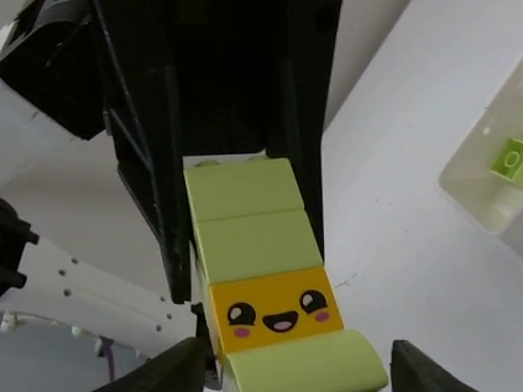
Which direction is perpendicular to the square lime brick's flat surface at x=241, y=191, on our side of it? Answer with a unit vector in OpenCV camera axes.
x=0.08, y=-0.64, z=-0.76
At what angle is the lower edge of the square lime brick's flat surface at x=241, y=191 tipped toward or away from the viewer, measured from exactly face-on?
41 degrees toward the viewer
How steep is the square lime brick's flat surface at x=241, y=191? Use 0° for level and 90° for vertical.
64 degrees
